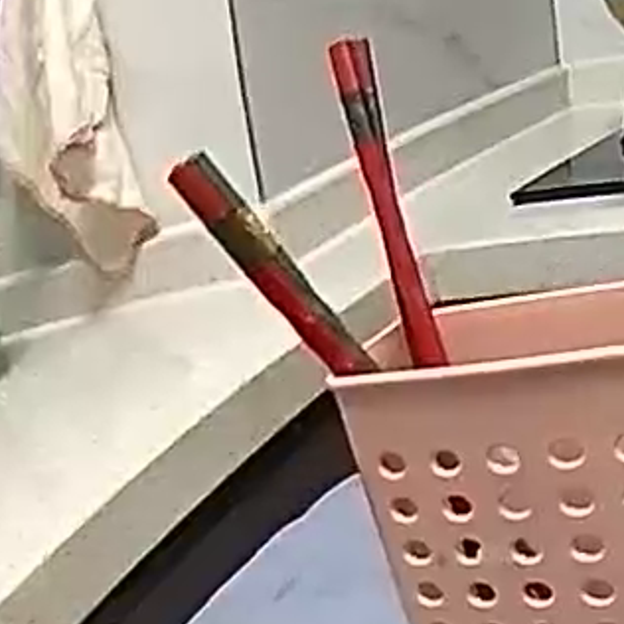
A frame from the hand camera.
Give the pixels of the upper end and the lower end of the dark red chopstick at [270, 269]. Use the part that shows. [181, 160] and [362, 379]
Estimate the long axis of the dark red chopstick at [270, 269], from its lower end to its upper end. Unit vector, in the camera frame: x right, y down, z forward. (-0.66, -0.74, -0.15)
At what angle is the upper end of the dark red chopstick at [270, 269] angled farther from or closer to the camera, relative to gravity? 4 deg farther from the camera
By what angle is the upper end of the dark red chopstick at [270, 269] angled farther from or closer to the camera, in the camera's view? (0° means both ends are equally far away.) 6 deg closer to the camera
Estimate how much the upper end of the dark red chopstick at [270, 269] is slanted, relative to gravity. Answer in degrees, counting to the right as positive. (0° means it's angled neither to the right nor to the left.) -23
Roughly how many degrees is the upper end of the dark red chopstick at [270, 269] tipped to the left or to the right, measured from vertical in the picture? 40 deg to the left
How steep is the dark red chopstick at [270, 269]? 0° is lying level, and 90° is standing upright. 66 deg
